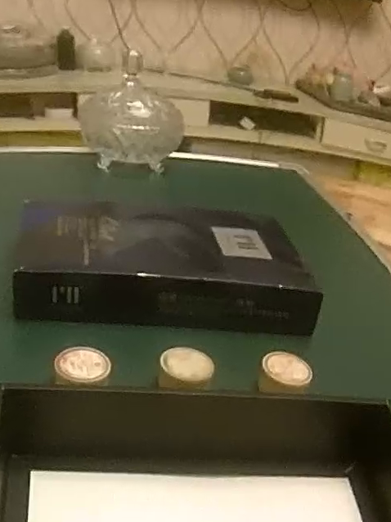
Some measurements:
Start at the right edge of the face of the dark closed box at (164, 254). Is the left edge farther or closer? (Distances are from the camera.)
closer
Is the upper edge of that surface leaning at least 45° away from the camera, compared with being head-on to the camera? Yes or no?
yes
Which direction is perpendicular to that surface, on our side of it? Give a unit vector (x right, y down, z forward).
x=0.14, y=-0.88, z=-0.45
